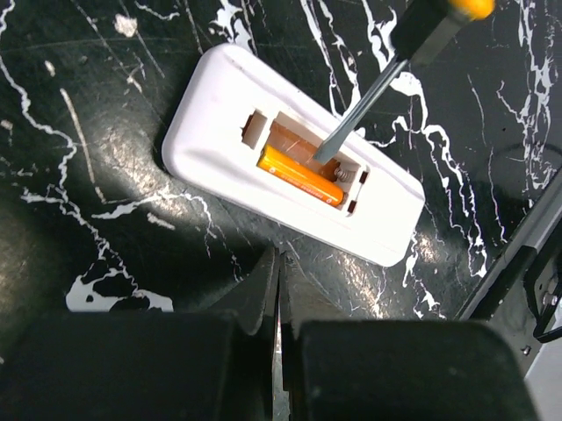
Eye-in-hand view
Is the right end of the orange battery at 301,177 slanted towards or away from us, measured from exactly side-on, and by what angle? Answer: 36 degrees away from us
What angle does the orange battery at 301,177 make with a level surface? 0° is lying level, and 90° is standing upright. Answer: 1 degree
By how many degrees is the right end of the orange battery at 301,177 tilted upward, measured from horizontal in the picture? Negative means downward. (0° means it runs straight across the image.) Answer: -29
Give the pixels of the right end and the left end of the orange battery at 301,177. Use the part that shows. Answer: 342,200 and 260,154
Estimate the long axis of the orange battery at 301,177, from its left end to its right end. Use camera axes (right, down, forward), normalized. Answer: x=0.75, y=0.34, z=0.57
